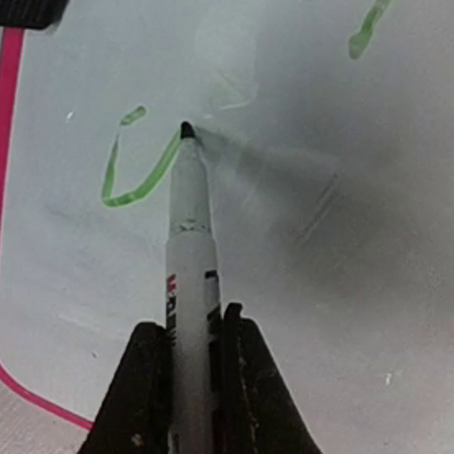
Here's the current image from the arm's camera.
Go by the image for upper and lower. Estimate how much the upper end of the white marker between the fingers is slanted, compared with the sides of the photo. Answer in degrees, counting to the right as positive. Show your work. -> Ends: upper [190, 122]; lower [195, 453]
Result: -1
